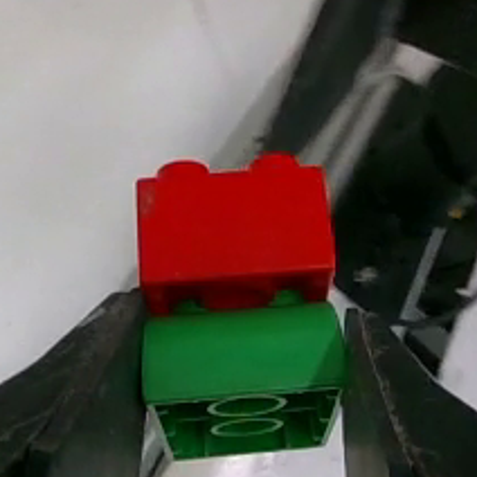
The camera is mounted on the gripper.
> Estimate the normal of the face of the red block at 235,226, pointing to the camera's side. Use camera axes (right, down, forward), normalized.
[-0.03, -0.42, -0.91]
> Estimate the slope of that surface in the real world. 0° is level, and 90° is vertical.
32°
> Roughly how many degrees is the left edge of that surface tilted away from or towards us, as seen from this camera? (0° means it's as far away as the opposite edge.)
away by 2°
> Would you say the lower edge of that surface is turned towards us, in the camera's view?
yep
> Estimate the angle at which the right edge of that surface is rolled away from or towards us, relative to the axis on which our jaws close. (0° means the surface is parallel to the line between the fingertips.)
away by 1°
